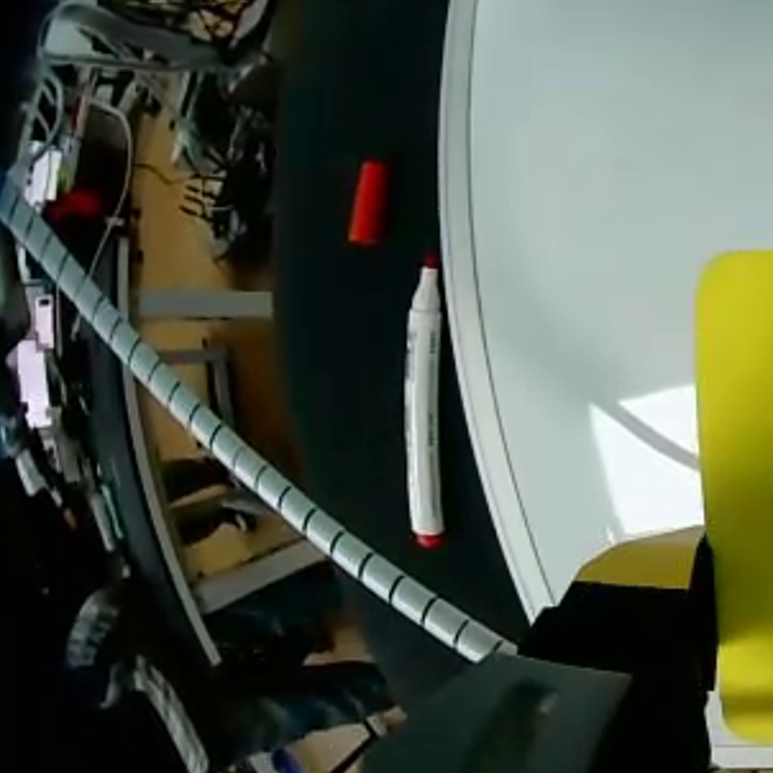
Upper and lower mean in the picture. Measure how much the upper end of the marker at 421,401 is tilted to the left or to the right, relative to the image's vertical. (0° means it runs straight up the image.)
0 deg

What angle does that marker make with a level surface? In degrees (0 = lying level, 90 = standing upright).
1 deg

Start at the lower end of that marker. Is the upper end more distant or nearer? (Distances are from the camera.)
nearer

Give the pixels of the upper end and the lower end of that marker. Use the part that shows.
432,256 and 429,546

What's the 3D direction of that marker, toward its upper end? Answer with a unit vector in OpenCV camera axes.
[0.04, -0.97, -0.22]

